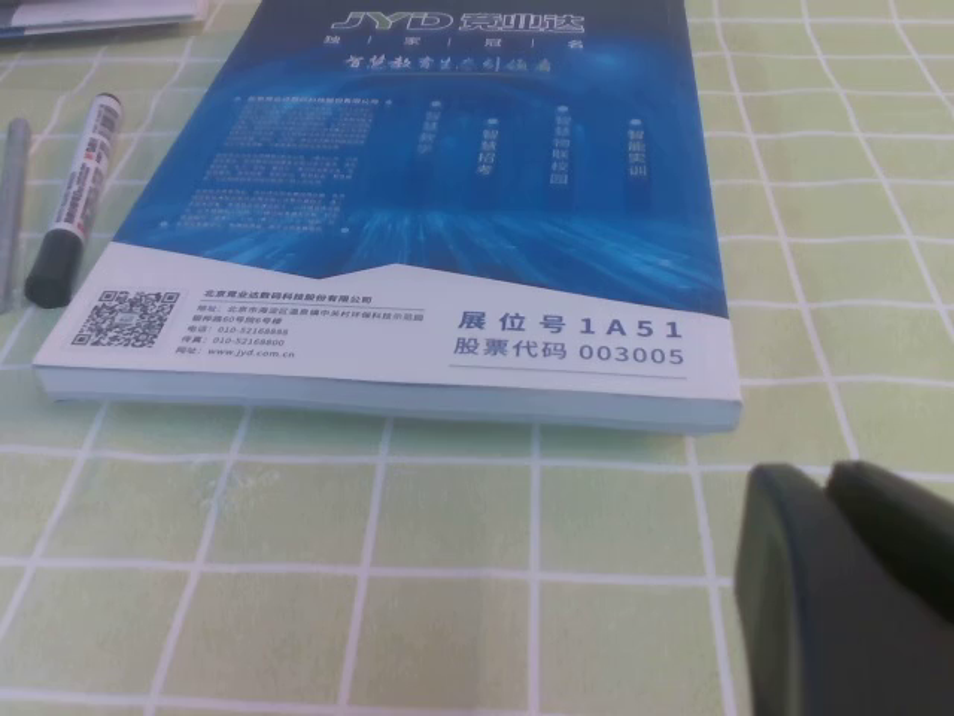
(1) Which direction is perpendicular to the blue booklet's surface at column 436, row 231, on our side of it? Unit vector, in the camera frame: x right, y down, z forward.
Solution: (-0.03, -0.71, -0.70)
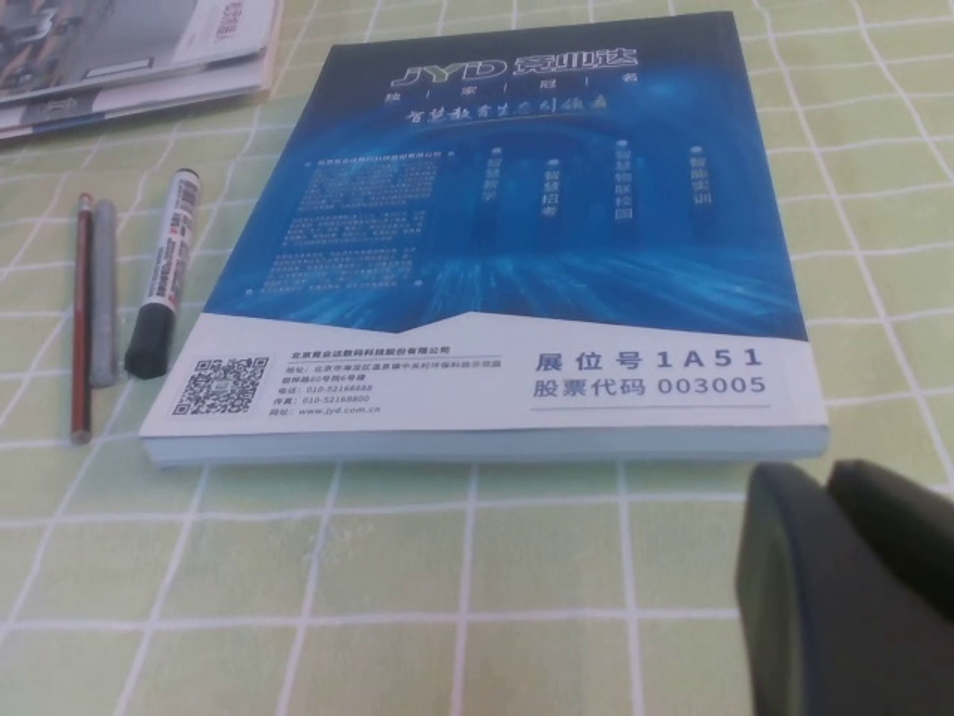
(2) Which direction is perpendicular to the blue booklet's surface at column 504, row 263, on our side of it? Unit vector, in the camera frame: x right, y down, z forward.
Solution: (-0.14, -0.73, -0.67)
